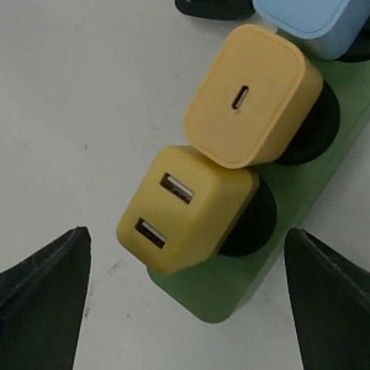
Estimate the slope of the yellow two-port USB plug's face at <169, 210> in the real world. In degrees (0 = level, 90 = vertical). 3°
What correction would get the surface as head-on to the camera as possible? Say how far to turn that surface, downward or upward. Turn it 5° up
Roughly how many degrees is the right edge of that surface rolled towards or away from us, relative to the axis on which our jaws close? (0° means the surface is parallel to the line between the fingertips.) 23° towards
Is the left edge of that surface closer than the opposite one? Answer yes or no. No
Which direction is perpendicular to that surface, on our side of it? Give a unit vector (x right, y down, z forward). x=-0.41, y=0.03, z=-0.91
